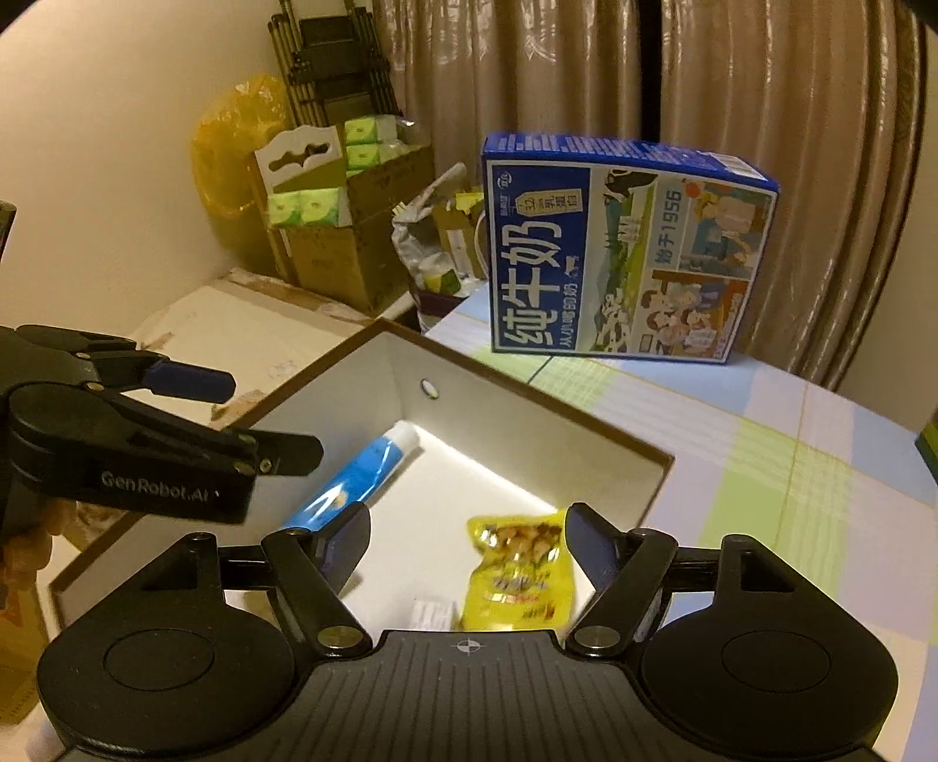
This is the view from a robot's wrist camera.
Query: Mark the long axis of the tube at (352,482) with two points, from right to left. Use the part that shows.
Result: (415,429) and (289,535)
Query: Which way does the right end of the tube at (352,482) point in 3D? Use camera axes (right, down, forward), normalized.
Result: (0.74, -0.60, 0.30)
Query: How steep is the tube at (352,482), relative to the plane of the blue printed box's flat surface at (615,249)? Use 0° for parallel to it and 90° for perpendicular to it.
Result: 46 deg.
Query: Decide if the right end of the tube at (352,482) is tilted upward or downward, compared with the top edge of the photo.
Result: Upward.
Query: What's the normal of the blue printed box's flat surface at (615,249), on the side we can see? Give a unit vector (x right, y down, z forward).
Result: (-0.12, 0.68, -0.72)
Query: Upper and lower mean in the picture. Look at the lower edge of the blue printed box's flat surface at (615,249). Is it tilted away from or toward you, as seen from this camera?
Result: Away from me.
